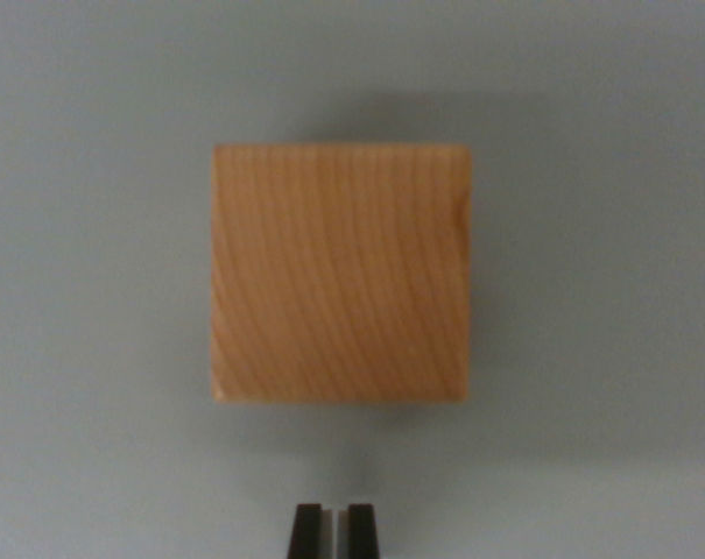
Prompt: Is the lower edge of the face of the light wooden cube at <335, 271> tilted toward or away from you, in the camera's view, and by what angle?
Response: 0 deg

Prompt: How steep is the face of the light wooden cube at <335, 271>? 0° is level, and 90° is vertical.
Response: 1 deg

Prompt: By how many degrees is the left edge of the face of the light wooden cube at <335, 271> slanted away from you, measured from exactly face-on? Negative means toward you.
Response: -2

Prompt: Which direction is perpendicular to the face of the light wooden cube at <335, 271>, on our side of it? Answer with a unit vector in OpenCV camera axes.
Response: [0.05, 0.00, -1.00]

